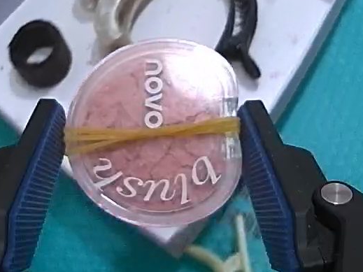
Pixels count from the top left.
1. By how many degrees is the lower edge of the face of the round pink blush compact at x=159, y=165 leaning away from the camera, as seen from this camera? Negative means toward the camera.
-6
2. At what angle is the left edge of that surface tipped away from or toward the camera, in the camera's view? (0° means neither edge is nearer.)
8 degrees away from the camera
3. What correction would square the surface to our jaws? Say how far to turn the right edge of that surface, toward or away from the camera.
Turn it 9 degrees away from the camera
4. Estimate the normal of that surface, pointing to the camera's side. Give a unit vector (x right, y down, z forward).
(-0.10, -0.18, -0.98)
